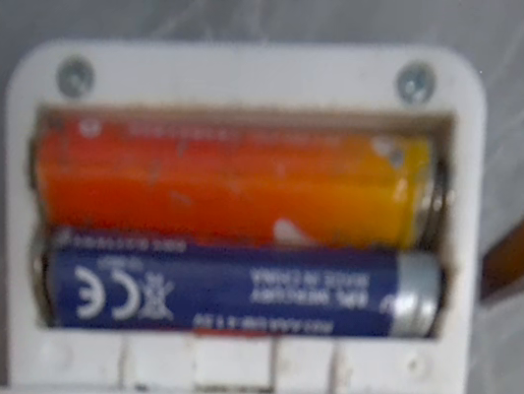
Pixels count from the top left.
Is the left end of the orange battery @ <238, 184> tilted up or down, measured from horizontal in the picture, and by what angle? 6° up
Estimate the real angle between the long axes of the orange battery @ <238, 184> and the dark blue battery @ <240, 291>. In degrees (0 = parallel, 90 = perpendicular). 3°
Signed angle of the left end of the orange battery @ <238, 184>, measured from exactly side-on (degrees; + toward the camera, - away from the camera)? -3
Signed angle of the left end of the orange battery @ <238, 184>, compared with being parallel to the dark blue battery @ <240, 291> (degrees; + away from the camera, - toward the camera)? 2
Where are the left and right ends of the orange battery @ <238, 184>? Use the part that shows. <32, 164> and <442, 204>
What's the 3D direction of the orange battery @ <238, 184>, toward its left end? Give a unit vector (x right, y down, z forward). x=-1.00, y=-0.09, z=0.02
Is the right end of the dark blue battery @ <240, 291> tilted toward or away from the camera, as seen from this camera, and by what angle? 0°
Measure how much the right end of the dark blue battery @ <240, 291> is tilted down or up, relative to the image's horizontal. 3° down
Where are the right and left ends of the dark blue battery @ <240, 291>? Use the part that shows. <439, 302> and <42, 279>
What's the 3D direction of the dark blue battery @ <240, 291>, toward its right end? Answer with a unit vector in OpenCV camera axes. x=1.00, y=0.06, z=0.02
